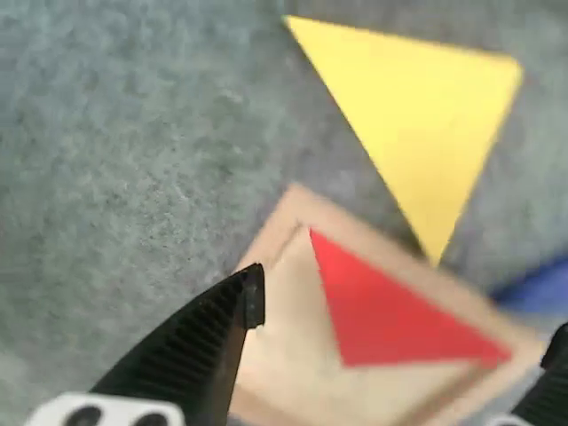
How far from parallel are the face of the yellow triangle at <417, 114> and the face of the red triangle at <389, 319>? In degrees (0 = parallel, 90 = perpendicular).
2°.

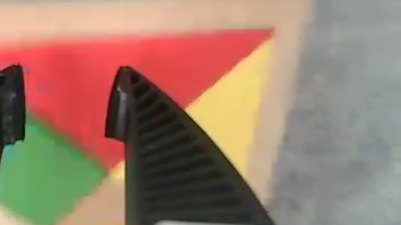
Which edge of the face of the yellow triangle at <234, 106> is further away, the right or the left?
The right edge.

